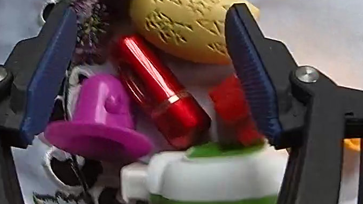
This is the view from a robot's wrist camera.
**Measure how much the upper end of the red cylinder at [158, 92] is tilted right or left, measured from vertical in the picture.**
35 degrees left

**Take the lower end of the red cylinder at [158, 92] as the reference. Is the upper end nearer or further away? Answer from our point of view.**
Further away

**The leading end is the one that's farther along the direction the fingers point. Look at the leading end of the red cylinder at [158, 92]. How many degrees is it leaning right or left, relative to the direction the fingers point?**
35 degrees left

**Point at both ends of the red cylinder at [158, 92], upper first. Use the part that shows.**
[121, 37] and [197, 144]

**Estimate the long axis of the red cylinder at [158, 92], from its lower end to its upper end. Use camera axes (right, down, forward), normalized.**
(-0.57, -0.80, 0.21)

